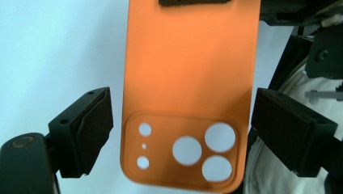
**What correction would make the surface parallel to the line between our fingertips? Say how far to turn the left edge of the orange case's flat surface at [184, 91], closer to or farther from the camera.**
Turn it closer to the camera by 5°

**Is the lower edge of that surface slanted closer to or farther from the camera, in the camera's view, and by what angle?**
Farther by 1°

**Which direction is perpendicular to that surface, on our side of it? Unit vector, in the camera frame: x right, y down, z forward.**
[-0.09, 0.05, -1.00]

